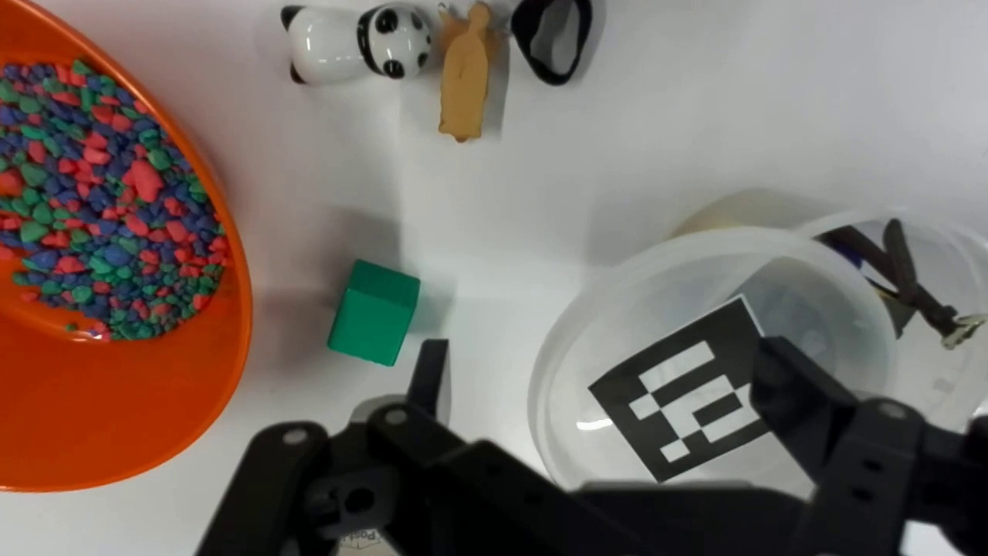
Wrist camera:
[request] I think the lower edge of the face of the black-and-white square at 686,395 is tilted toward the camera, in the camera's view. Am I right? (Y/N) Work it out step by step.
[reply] Normal (right, down, forward): x=-0.02, y=0.41, z=-0.91
Result: N
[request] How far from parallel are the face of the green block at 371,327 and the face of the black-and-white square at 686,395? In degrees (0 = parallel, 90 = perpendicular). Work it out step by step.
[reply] Normal (right, down, forward): x=0.06, y=0.40, z=-0.91
Other normal: x=-0.02, y=0.41, z=-0.91
Result: 4 degrees
